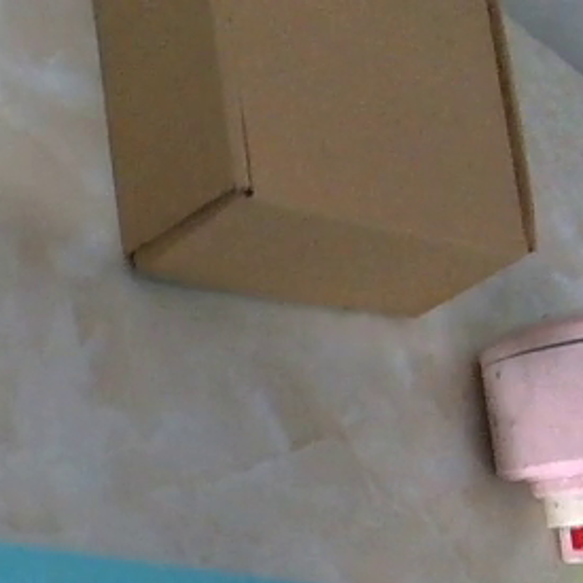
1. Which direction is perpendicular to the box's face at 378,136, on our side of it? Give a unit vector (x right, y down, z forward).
[0.74, -0.30, -0.60]
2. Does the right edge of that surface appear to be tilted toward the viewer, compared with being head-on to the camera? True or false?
false
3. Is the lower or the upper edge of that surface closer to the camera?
lower
